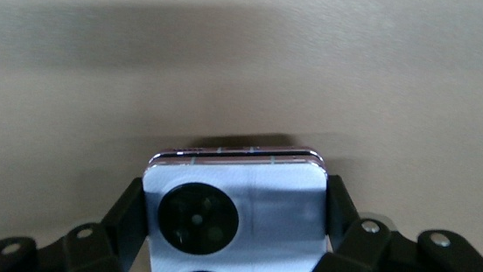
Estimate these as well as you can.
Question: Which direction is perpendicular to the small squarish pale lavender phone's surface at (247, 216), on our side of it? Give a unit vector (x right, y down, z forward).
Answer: x=-0.02, y=0.30, z=-0.95

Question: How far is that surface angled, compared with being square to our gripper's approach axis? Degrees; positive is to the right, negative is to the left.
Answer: 1

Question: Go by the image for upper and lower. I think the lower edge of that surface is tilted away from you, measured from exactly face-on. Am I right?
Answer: Yep.

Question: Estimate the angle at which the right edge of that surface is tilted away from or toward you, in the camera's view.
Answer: 0°.

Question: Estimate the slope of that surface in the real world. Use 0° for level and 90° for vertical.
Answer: 2°.

